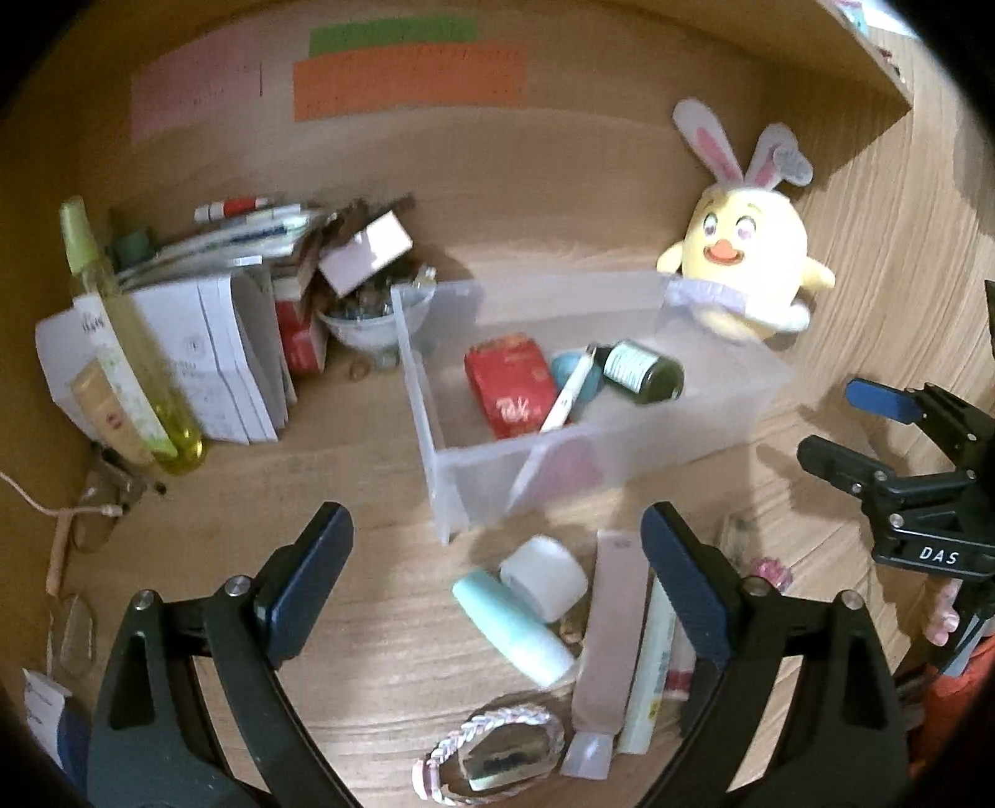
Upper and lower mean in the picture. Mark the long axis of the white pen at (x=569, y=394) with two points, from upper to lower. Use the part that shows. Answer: (x=590, y=354) and (x=547, y=435)
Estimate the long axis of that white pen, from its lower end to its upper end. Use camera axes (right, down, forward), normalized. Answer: x=0.49, y=-0.75, z=0.45
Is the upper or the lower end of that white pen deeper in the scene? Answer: Upper.
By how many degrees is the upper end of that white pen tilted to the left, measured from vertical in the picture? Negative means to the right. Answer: -28
